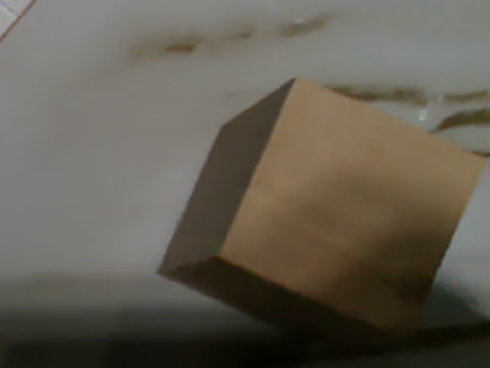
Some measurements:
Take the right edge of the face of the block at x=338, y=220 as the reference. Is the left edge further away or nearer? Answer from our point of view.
Nearer.
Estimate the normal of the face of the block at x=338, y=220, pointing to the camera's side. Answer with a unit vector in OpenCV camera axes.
[0.38, -0.16, -0.91]
